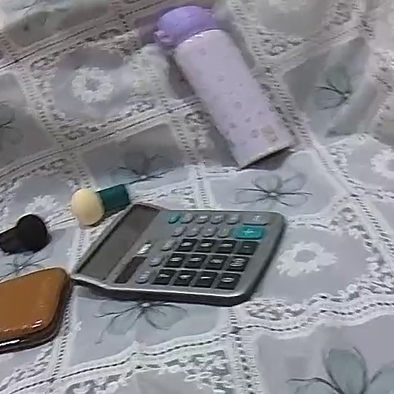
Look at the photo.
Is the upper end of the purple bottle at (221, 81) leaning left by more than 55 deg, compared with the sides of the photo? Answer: no
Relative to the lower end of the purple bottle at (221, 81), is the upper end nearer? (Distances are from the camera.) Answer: no
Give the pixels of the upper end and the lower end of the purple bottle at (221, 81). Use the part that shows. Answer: (172, 8) and (267, 157)
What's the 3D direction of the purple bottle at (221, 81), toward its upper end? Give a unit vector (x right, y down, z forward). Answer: x=-0.46, y=-0.88, z=0.10
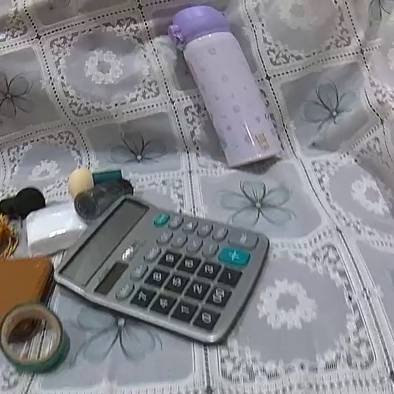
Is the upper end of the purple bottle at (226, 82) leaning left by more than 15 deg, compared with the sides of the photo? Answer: yes
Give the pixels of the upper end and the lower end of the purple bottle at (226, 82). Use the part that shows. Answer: (189, 7) and (257, 161)
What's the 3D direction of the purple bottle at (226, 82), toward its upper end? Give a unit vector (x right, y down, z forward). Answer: x=-0.33, y=-0.94, z=-0.07
